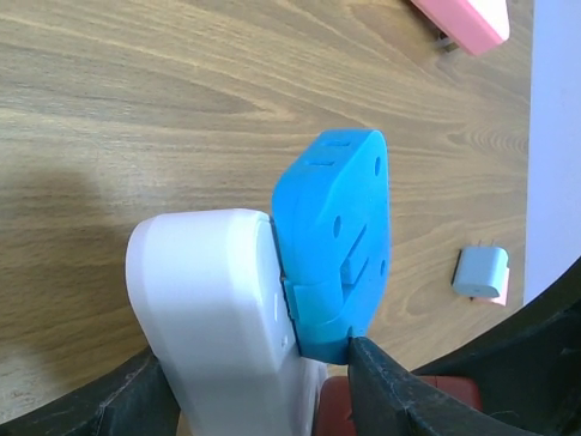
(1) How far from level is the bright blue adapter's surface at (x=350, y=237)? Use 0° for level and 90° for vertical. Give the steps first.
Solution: Normal (right, down, forward): x=0.87, y=0.04, z=-0.49
Up: x=0.76, y=-0.03, z=-0.65
Result: 12 degrees
